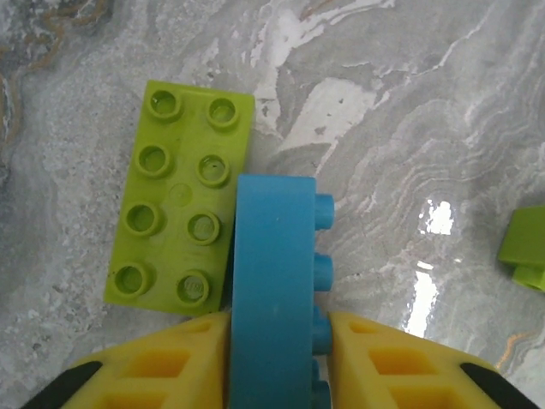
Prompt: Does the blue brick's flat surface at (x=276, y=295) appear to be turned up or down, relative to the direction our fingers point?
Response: up

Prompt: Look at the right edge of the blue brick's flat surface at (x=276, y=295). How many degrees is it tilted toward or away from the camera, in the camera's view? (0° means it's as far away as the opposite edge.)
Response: 2° away

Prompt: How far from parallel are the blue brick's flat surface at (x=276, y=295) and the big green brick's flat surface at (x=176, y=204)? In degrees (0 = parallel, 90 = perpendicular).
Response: 2°

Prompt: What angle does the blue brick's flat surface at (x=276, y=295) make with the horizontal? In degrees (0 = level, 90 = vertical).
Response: 0°

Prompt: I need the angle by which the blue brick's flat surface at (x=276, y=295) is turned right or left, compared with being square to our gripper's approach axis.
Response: 4° right

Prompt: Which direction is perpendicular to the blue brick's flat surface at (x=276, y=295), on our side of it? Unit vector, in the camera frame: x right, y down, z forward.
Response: [0.03, -0.10, -0.99]

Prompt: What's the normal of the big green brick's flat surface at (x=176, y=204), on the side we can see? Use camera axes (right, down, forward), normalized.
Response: [0.01, -0.08, -1.00]

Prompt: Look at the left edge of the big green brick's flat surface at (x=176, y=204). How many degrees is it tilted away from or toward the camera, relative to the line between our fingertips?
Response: 2° toward

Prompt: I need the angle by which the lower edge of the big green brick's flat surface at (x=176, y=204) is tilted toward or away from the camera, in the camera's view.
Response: 5° toward

